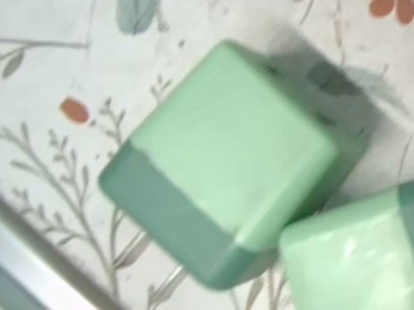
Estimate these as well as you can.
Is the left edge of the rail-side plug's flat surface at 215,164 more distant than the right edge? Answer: yes
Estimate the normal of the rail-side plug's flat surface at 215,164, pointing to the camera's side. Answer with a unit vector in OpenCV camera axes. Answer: x=-0.48, y=-0.03, z=-0.88
